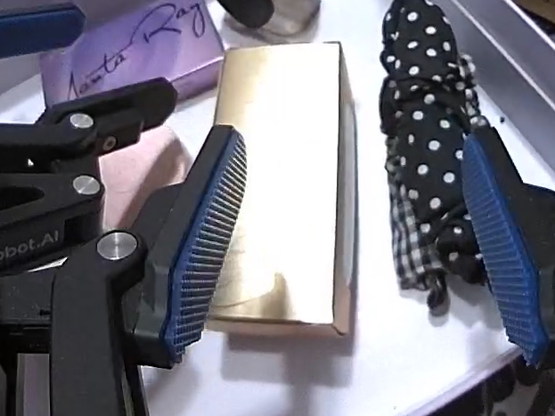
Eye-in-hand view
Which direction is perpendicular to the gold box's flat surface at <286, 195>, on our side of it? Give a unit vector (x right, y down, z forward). x=-0.24, y=-0.32, z=-0.91
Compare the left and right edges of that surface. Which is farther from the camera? The left edge.
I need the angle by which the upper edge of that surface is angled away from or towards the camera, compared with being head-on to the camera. Away from the camera by 21 degrees.
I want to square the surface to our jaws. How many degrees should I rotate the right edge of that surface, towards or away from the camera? Turn it away from the camera by 7 degrees.
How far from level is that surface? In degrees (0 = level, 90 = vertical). 2 degrees.
